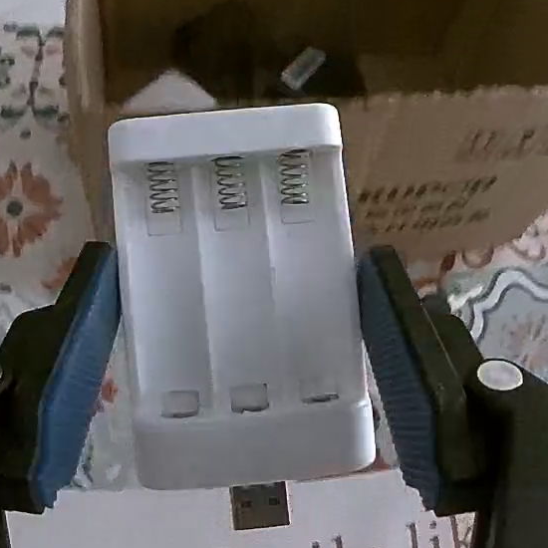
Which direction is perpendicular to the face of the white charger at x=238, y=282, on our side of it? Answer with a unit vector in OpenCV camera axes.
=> (0.13, -0.17, -0.98)
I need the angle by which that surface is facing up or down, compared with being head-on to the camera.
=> 9 degrees up.
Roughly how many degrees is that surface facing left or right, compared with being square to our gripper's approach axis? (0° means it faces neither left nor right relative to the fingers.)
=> 4 degrees right.
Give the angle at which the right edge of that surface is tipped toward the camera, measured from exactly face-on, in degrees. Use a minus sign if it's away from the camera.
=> -4
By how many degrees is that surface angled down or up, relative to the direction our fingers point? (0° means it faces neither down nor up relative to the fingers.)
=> 41 degrees up.
